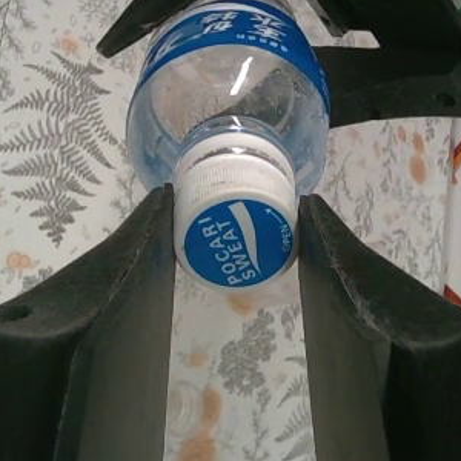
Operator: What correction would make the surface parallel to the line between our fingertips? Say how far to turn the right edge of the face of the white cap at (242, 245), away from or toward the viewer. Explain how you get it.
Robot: Normal (right, down, forward): [0.02, 0.58, -0.81]
Line between the fingertips: [1.00, 0.01, -0.03]
Result: turn it toward the viewer by 3 degrees
